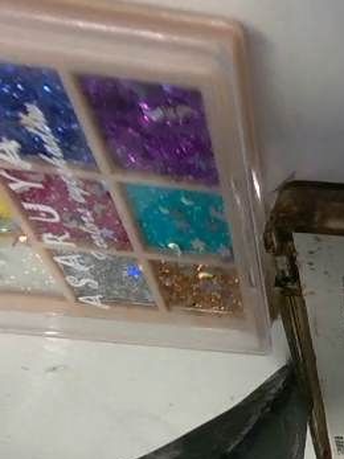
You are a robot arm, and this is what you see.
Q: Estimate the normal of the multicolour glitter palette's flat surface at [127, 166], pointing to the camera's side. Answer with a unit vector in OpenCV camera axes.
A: x=-0.30, y=0.69, z=-0.65
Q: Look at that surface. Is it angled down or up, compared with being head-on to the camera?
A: down
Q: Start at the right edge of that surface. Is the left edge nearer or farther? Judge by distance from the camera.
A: farther
